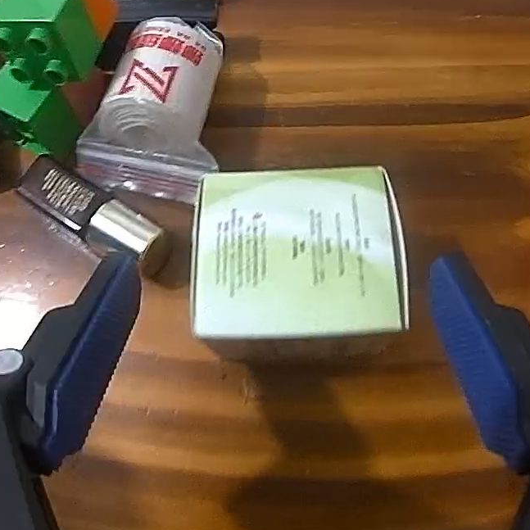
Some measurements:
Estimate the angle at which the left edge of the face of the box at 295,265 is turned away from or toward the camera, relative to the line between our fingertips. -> 3° away
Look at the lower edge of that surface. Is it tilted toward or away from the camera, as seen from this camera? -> Toward
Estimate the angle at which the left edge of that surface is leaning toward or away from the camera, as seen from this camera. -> 2° away
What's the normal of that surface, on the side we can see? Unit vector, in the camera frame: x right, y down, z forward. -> (-0.09, -0.30, -0.95)
